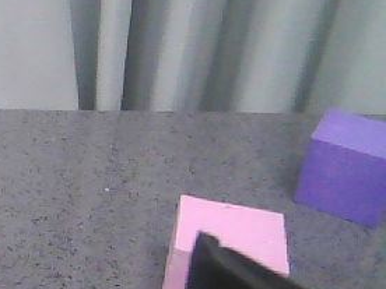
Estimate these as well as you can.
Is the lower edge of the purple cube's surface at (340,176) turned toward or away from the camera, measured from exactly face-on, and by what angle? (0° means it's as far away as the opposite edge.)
28 deg away
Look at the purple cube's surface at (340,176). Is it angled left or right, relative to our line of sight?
Left
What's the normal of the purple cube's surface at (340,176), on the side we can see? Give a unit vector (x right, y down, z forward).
[-0.36, 0.42, -0.83]
